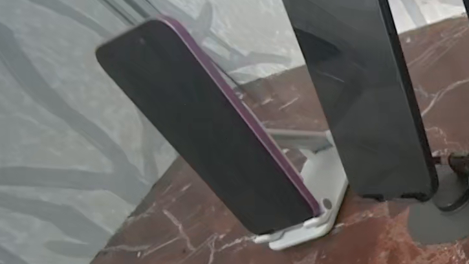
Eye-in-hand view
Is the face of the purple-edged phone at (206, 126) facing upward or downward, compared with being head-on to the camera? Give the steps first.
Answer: Normal (right, down, forward): [-0.58, 0.43, -0.69]
Result: down
